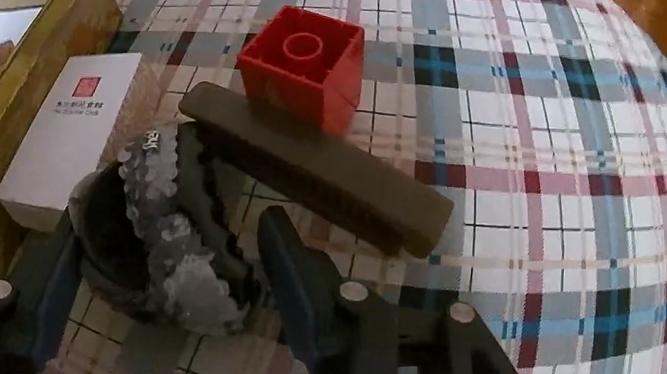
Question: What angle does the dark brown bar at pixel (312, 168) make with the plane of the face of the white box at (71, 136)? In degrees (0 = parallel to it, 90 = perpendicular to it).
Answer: 1°

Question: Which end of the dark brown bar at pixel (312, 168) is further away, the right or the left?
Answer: left

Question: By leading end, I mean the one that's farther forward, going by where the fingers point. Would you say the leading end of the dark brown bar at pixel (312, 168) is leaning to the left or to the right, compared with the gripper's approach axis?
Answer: left

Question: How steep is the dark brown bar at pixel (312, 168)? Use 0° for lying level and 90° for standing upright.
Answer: 2°

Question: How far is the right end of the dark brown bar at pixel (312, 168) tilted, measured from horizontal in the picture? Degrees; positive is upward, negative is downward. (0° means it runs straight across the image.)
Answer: -29

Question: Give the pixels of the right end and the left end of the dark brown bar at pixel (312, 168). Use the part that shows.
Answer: (439, 239) and (182, 98)

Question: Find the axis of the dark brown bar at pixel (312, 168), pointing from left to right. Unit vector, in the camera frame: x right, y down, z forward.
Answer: (0.86, 0.48, -0.17)

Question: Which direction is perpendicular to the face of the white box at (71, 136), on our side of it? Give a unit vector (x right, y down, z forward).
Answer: (0.06, -0.45, -0.89)

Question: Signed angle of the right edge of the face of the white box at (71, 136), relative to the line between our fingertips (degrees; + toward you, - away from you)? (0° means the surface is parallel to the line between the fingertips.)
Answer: 17

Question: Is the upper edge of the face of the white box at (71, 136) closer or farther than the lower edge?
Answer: farther

